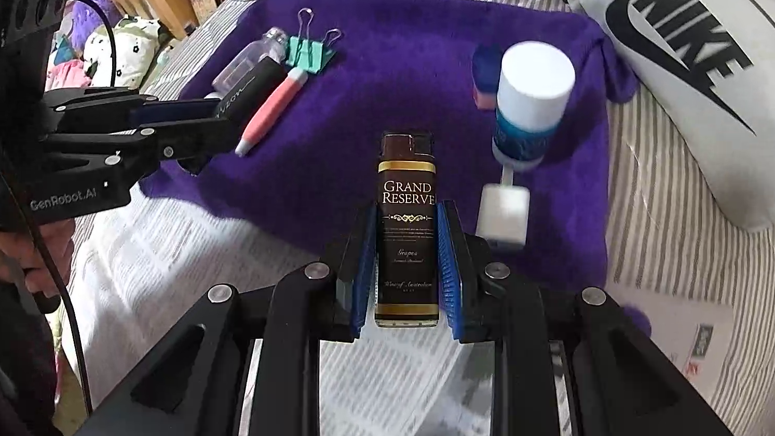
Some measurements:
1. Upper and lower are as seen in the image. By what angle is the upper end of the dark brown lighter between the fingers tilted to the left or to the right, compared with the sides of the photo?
2 degrees to the left
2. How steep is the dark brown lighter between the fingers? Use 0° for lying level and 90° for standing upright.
6 degrees
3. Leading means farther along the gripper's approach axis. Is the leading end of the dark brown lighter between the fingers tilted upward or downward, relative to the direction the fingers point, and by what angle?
47 degrees upward
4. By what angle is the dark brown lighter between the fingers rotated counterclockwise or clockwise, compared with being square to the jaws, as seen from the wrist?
2 degrees counterclockwise
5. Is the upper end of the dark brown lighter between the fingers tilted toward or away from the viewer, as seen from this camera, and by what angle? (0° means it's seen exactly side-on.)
11 degrees away from the viewer
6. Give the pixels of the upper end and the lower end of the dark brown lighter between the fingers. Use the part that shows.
(404, 132) and (409, 327)
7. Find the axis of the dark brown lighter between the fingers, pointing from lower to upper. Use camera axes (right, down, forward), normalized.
[-0.01, -0.98, 0.22]
